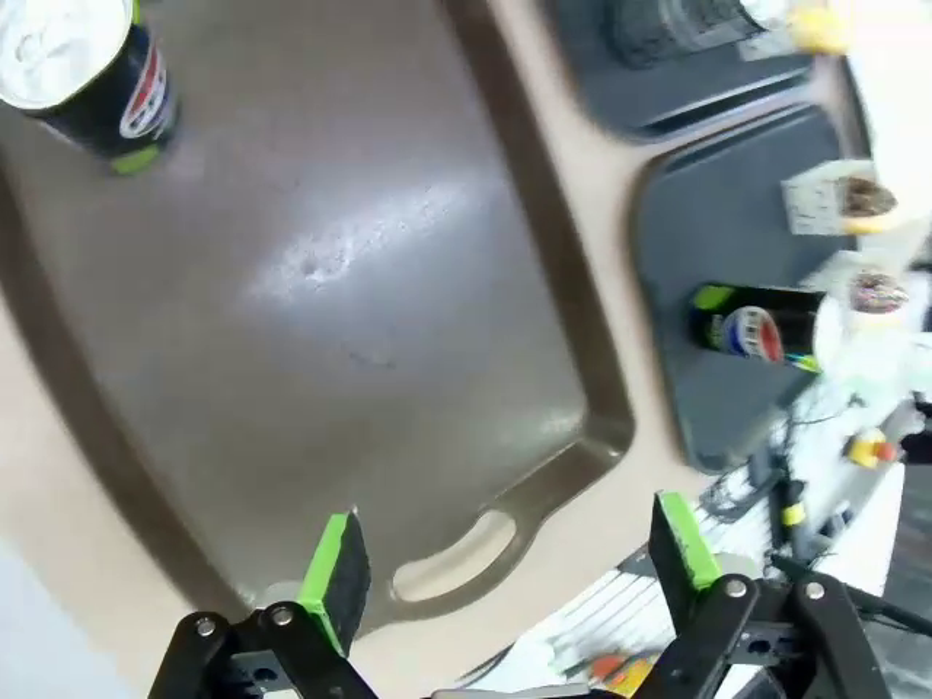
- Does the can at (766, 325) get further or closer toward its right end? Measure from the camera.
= Closer.
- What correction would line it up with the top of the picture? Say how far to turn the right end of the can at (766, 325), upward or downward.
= Turn it up by 8°.
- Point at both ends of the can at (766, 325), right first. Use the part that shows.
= (844, 337) and (688, 315)
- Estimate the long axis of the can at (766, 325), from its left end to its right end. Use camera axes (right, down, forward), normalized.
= x=0.42, y=0.13, z=-0.90
